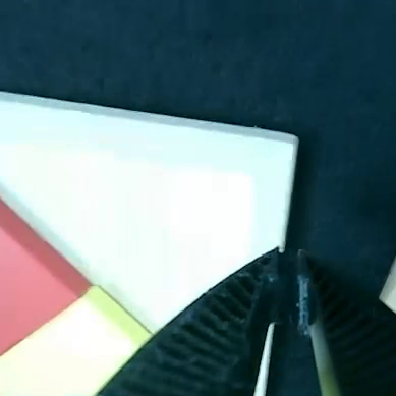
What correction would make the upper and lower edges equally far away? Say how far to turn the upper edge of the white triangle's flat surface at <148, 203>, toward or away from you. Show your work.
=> Normal (right, down, forward): [-0.26, 0.39, -0.88]
Result: turn it away from me by 25 deg
